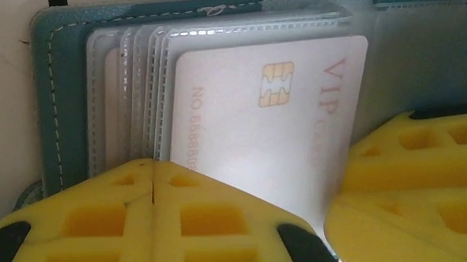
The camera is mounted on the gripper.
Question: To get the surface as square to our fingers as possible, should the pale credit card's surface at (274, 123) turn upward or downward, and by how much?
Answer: turn it down by 10°

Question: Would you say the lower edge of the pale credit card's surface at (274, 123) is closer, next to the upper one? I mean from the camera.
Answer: no

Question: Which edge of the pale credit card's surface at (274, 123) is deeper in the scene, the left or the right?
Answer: right

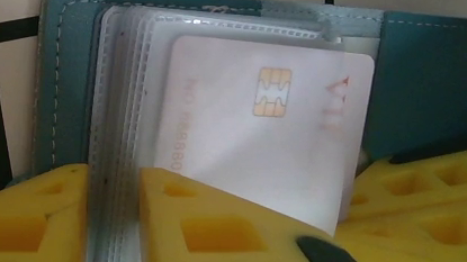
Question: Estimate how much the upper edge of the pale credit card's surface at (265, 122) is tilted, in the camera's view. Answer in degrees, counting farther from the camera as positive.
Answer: -21

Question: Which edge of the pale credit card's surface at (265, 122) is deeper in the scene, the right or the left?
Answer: right

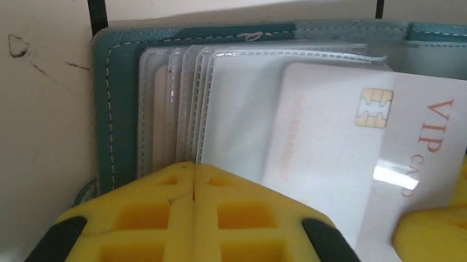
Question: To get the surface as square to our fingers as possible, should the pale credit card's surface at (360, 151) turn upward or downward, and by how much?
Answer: turn it down by 15°

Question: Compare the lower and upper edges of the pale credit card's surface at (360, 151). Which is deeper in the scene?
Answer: lower

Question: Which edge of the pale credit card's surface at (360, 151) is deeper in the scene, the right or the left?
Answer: right

